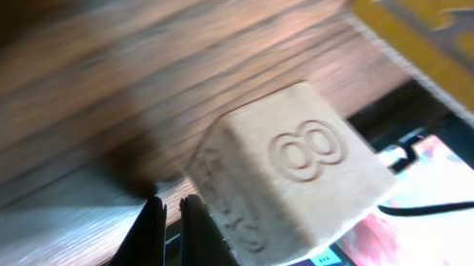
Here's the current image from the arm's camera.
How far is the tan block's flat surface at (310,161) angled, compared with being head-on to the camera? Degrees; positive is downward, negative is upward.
-27
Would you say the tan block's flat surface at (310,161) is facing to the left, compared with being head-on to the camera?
no
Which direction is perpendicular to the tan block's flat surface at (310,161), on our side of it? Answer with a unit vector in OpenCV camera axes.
(0.34, -0.45, -0.82)
